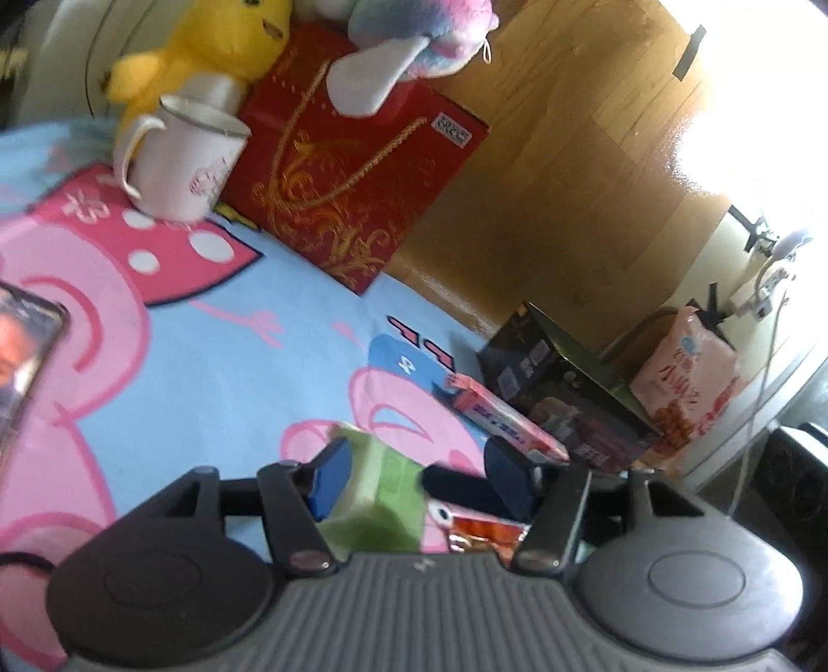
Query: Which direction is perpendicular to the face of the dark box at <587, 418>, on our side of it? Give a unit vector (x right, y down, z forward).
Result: (0.03, 0.45, -0.89)
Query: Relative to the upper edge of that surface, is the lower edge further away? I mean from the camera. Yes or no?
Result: yes
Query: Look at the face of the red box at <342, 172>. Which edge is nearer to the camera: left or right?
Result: right
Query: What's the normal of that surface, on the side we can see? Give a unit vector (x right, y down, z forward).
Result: (-0.09, 0.42, -0.90)
